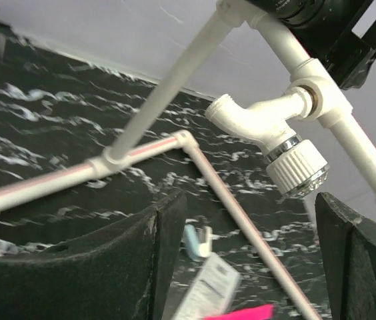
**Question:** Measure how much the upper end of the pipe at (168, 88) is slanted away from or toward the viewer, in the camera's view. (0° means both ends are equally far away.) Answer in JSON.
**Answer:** {"direction": "toward", "degrees": 42}

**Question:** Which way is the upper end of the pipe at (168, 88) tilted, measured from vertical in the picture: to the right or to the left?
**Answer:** Right

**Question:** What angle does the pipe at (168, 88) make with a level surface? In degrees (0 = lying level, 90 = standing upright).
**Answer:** 88 deg

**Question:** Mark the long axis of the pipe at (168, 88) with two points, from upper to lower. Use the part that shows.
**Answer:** (224, 18) and (112, 159)

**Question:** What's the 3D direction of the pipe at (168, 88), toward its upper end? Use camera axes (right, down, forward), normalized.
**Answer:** x=0.51, y=-0.48, z=-0.71

